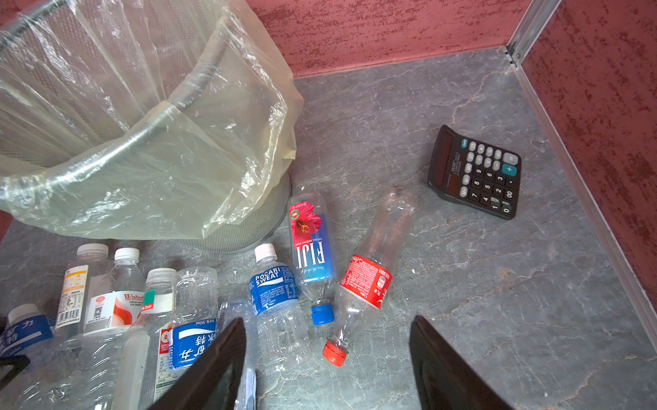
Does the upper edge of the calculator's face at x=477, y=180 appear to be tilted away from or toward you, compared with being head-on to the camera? away
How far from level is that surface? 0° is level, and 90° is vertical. 8 deg
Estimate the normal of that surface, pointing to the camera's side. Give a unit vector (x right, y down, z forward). [-0.01, -0.33, -0.94]
